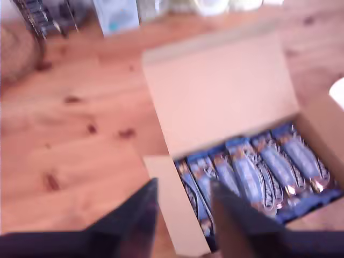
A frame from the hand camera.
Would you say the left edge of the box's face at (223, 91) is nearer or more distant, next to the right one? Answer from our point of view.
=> nearer
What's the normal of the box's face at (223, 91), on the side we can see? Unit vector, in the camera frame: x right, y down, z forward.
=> [0.14, -0.03, -0.99]
